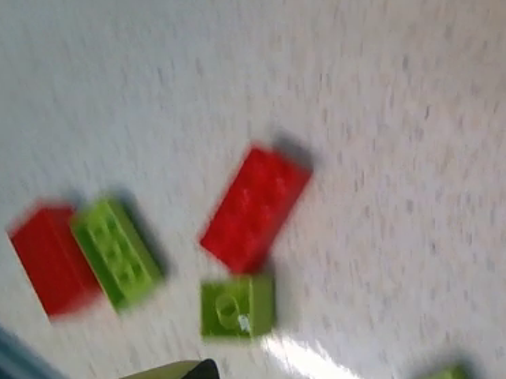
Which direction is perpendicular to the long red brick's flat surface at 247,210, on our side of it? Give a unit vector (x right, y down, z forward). (-0.52, -0.09, -0.85)
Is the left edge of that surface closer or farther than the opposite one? farther
